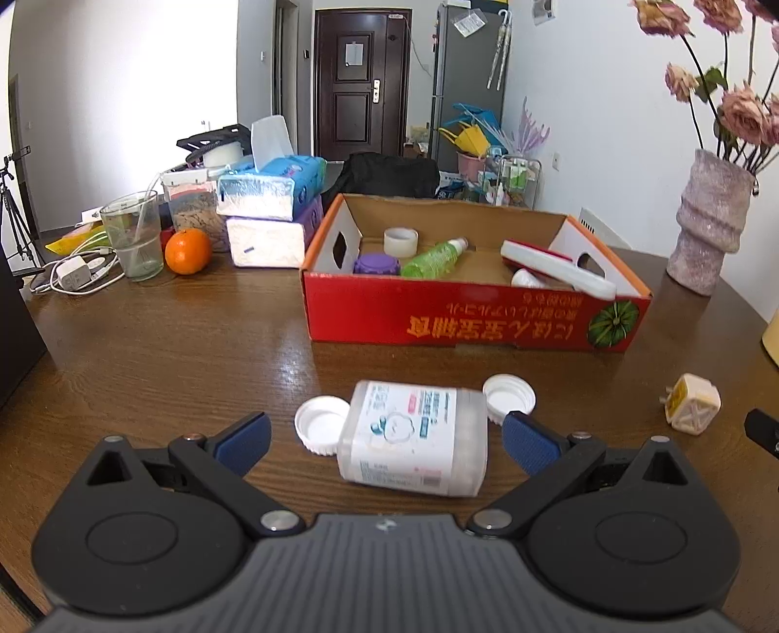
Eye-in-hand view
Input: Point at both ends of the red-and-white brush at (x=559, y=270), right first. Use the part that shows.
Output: (x=616, y=296) and (x=501, y=246)
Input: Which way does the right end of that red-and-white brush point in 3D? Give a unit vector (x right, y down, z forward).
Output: [0.08, 0.32, -0.94]
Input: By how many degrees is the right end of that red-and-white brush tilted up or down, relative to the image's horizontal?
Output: down by 24 degrees
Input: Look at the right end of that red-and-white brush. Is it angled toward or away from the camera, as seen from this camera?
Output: toward
